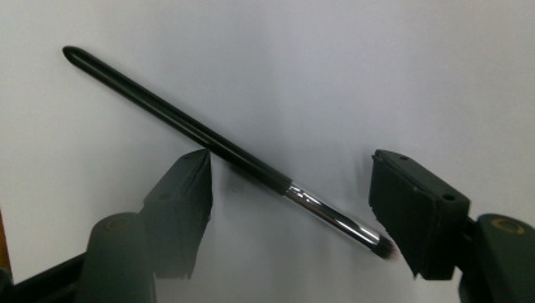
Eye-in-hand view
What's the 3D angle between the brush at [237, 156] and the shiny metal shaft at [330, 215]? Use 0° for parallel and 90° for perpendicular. 3 degrees
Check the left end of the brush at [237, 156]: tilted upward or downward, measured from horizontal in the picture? up
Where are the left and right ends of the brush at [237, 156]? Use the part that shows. [63, 48] and [392, 253]
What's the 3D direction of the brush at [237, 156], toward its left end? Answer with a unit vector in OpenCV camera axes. x=-0.85, y=-0.53, z=-0.03
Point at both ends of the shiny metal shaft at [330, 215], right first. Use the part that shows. [378, 244] and [287, 188]
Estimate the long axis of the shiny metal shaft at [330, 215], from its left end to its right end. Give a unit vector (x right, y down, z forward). x=0.85, y=0.52, z=-0.02
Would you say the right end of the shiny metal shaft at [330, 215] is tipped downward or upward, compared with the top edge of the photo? down
